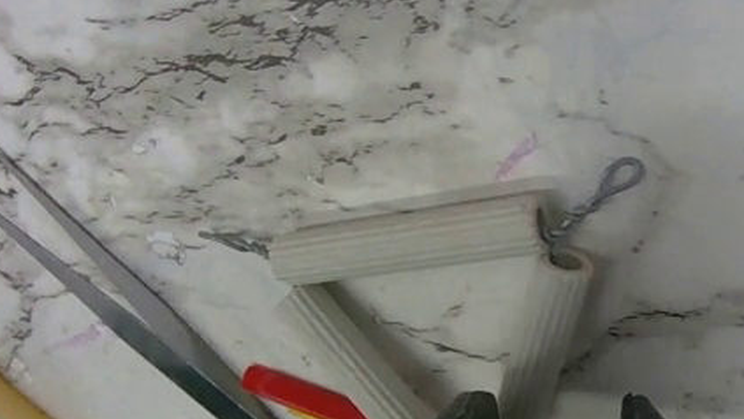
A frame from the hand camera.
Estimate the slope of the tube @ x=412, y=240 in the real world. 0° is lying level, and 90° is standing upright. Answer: 1 degree
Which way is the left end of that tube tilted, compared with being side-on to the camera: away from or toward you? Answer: away
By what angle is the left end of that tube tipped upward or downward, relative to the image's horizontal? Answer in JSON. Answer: {"direction": "down", "degrees": 10}
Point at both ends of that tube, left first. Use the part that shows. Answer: x=269, y=265 and x=546, y=218
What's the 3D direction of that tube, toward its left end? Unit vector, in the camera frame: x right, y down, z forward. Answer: x=-0.85, y=0.18, z=0.50
